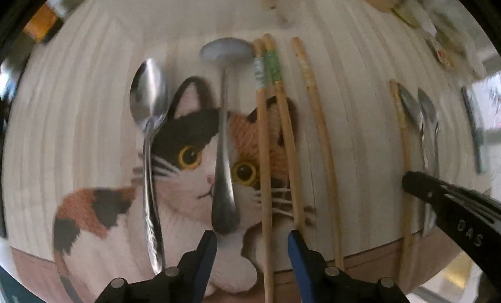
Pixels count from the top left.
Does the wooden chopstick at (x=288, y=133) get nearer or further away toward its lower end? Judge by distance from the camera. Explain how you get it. Ends: lower (x=300, y=237); upper (x=267, y=33)
Axis, upper to lower (right, down, forward): (0.13, 0.98, -0.13)
Result: nearer
